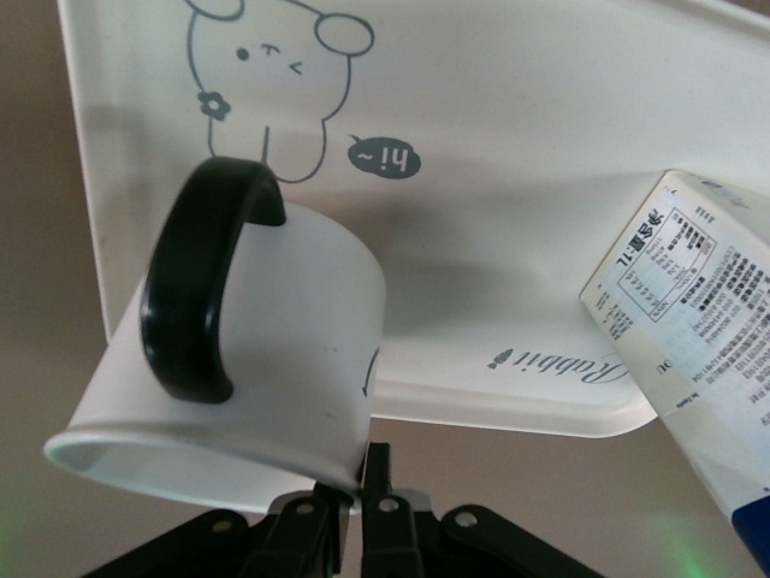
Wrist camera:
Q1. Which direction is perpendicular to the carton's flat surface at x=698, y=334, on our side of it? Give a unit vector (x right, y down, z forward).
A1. (-0.94, -0.13, -0.33)

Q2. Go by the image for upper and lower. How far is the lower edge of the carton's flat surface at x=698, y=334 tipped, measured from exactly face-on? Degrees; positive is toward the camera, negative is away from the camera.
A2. 6

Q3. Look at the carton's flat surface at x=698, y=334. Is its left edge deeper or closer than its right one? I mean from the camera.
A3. deeper

